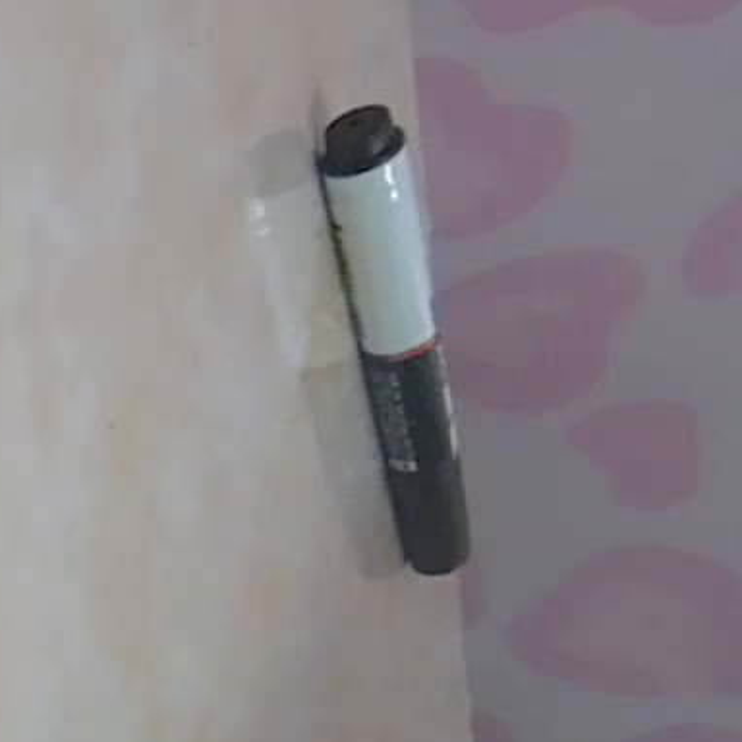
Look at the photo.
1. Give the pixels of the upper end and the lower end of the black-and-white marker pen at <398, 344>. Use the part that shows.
<356, 107> and <439, 575>
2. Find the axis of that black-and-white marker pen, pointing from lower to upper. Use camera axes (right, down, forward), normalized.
(-0.18, -0.76, -0.62)
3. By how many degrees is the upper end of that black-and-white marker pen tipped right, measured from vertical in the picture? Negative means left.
-10
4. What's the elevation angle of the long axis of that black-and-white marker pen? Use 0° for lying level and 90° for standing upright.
1 degree
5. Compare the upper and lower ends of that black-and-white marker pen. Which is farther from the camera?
the lower end
